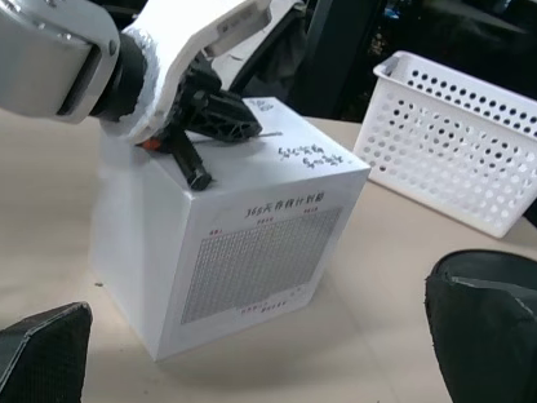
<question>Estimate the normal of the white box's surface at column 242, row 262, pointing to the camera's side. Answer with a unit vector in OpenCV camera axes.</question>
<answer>x=0.63, y=0.48, z=-0.61</answer>
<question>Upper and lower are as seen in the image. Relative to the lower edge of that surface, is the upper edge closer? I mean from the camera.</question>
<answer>yes</answer>
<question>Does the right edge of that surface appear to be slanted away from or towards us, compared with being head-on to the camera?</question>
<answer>away</answer>
